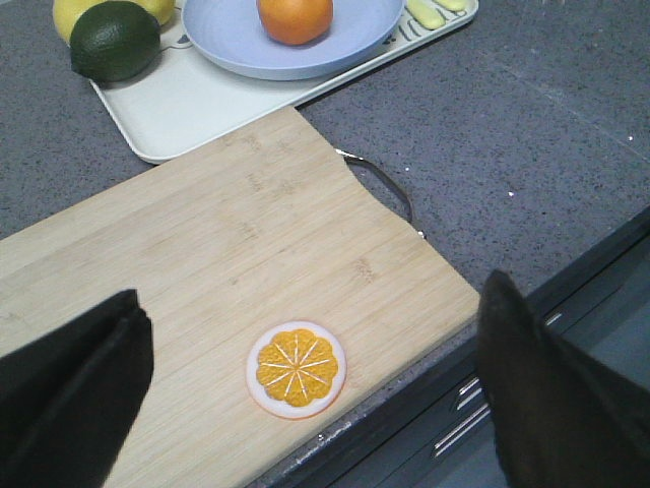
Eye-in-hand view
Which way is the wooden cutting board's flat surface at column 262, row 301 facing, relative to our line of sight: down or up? up
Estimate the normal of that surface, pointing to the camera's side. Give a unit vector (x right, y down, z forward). x=-0.06, y=-0.57, z=-0.82
